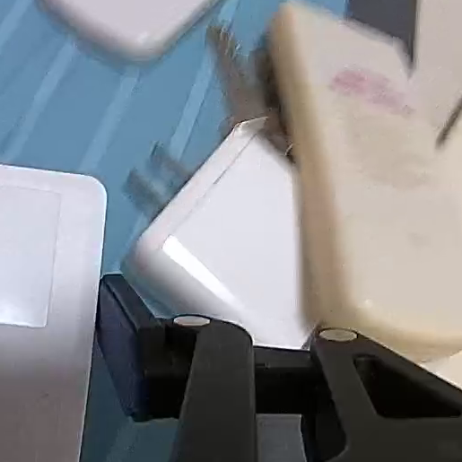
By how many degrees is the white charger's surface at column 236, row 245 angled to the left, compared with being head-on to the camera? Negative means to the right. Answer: -16
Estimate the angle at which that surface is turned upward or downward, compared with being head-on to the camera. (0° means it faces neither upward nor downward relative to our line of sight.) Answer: 21° upward
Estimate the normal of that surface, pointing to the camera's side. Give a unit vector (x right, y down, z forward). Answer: (0.24, -0.36, -0.90)
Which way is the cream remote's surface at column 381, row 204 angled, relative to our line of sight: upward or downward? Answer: upward
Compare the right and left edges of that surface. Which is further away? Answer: the right edge
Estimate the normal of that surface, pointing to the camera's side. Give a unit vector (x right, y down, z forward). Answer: (0.46, -0.48, -0.75)
